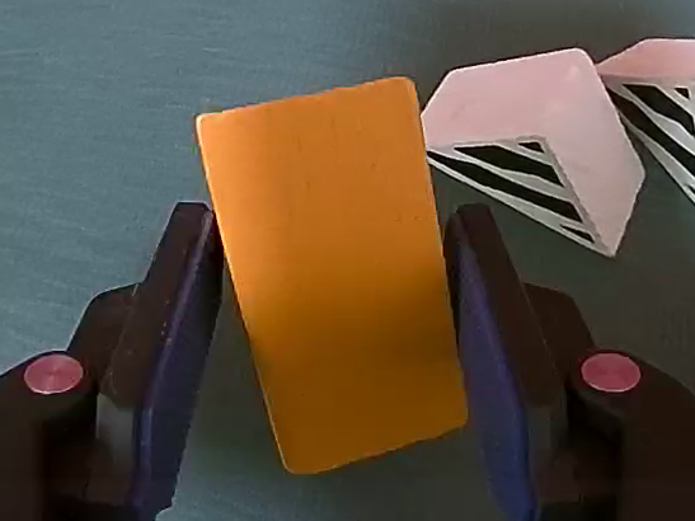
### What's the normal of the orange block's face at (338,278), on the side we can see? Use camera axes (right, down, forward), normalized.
x=0.22, y=0.35, z=-0.91

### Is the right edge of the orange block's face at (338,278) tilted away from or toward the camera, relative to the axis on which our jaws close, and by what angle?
11 degrees away

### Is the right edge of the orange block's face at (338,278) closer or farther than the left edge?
farther

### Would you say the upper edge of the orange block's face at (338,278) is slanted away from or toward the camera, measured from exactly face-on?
toward

